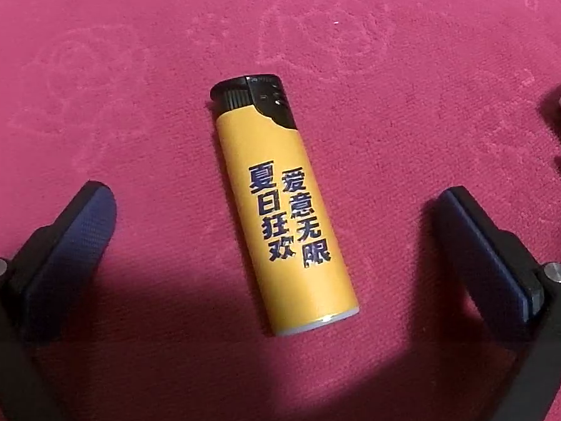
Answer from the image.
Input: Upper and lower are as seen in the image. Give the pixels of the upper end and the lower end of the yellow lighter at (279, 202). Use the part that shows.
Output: (242, 75) and (317, 327)
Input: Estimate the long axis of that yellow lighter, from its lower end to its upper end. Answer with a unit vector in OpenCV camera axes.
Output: [-0.27, -0.93, 0.25]
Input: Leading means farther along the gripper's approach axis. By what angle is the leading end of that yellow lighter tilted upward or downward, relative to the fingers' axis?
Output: Up by 41°
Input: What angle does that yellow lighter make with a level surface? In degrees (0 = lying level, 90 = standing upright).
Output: 1°
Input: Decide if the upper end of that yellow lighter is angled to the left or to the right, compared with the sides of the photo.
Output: Left
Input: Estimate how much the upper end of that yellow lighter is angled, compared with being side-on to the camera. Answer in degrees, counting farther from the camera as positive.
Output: 18
